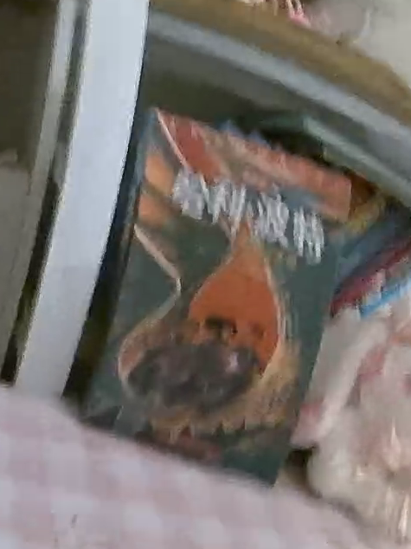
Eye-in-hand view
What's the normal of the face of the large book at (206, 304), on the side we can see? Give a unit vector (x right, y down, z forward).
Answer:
[0.17, 0.00, -0.99]
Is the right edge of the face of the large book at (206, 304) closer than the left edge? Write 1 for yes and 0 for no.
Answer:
0
